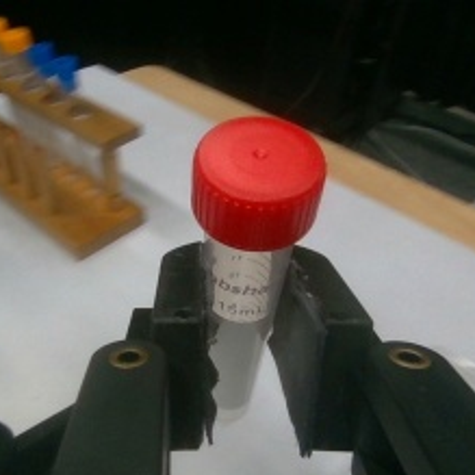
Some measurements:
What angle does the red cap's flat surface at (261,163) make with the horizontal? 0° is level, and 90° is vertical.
16 degrees
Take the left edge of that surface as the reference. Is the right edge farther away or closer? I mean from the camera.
Farther away
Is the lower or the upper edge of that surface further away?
Upper
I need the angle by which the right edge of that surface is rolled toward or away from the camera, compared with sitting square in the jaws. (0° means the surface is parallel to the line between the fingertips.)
0 degrees
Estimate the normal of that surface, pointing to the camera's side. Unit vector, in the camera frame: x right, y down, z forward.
[0.09, -0.55, -0.83]
